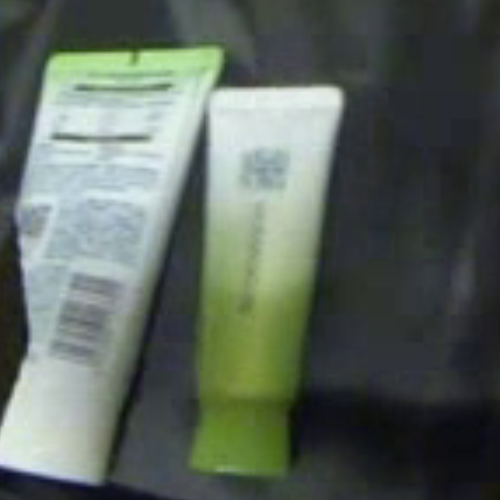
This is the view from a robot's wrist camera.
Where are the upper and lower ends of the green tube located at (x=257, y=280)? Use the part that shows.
(x=274, y=82) and (x=240, y=477)
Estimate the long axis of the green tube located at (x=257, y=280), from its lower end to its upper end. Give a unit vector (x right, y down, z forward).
x=0.07, y=-0.97, z=0.24
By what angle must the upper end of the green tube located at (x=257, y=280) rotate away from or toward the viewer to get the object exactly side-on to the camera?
Turn it 13° toward the viewer
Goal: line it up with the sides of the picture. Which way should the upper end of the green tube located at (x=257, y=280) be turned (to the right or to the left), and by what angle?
Turn it 5° left
